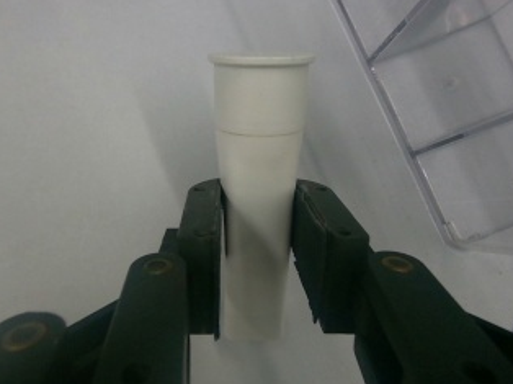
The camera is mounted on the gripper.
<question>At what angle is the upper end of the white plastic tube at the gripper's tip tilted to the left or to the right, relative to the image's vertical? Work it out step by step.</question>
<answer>Ends: upper 260,54; lower 256,340
Result: 1 deg to the right</answer>
